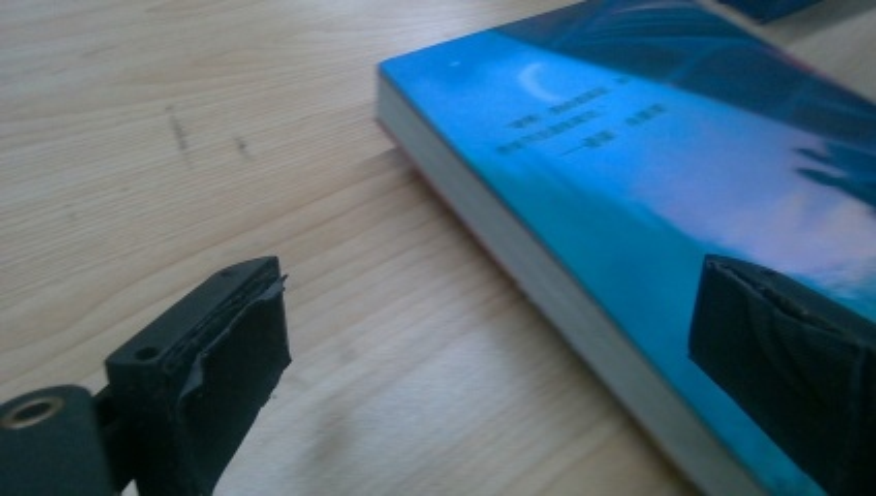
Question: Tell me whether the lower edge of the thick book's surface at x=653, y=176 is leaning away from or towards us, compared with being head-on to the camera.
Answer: Towards us.

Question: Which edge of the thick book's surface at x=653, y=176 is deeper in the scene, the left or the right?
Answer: The right edge.

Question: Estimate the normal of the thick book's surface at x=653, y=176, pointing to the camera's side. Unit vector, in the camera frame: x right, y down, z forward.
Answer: (0.07, -0.54, -0.84)

